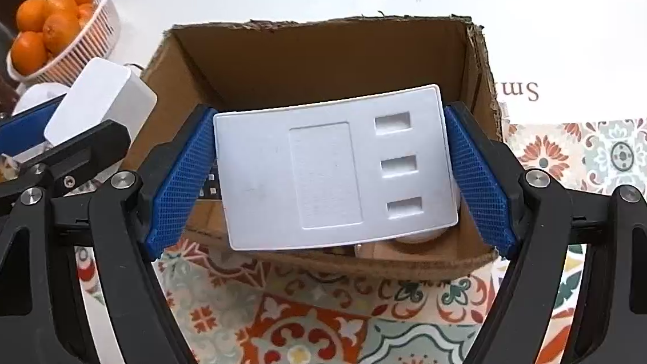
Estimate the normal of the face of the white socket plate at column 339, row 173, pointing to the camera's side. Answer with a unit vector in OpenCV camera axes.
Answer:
[-0.08, 0.16, -0.98]
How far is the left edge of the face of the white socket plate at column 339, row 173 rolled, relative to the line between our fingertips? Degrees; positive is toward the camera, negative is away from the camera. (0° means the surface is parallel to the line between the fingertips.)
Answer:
-4
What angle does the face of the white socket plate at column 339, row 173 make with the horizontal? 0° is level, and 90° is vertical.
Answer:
30°
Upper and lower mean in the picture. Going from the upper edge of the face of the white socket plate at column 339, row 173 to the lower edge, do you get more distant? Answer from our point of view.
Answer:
yes
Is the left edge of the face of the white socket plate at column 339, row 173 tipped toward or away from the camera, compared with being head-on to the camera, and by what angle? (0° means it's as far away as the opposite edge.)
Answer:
away by 2°
